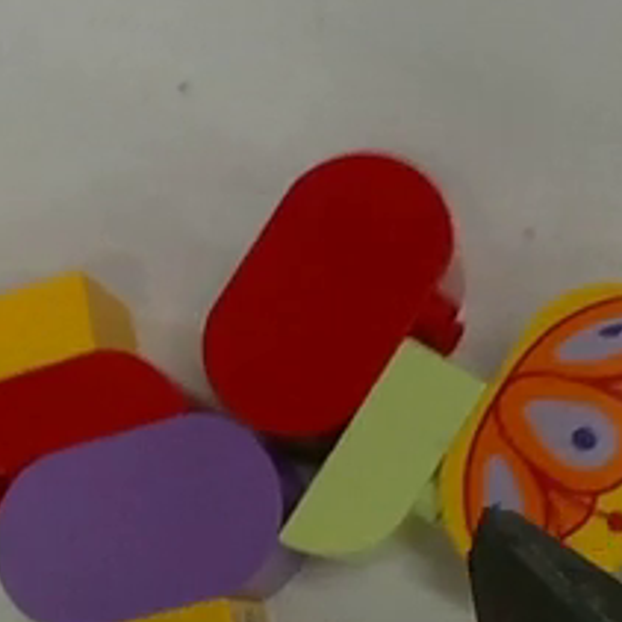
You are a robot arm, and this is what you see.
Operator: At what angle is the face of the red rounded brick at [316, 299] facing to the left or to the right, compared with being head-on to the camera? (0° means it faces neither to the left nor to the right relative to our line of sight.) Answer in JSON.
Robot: {"direction": "left", "degrees": 12}
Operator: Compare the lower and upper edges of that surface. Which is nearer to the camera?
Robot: Lower
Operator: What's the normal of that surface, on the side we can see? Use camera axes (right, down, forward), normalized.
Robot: [-0.20, -0.27, -0.94]
